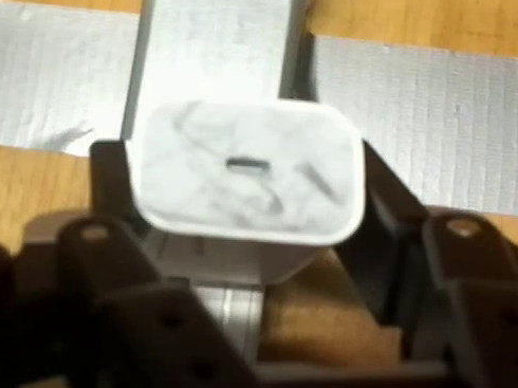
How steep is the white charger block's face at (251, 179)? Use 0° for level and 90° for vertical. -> 9 degrees.
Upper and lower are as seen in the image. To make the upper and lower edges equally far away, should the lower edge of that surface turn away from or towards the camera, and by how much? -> Turn it away from the camera by 18 degrees.
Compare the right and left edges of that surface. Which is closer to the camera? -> Left.
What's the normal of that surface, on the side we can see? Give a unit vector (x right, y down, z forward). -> x=0.18, y=-0.28, z=-0.94
